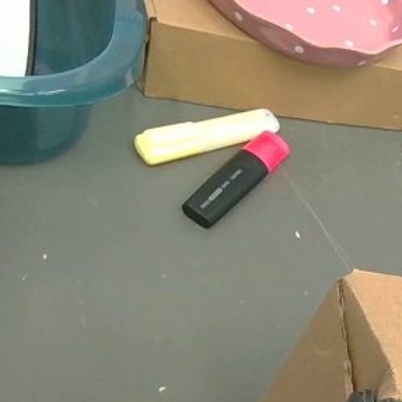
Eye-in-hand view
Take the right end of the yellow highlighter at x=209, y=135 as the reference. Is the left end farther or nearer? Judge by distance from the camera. Nearer
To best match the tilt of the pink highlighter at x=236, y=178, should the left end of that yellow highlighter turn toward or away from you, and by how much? Turn it toward me by 8°
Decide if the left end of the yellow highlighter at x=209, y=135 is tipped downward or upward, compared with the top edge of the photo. Downward
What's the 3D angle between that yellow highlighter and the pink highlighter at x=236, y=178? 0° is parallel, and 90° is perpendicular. 22°
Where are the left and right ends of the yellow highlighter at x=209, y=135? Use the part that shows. x=137, y=153 and x=278, y=118
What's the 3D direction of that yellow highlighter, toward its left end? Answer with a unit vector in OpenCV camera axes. [-0.83, 0.30, -0.47]
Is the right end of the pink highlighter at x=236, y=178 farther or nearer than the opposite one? Farther
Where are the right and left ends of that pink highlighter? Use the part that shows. x=279, y=135 and x=193, y=221
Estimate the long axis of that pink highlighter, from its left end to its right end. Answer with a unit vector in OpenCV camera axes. [0.59, -0.58, 0.57]
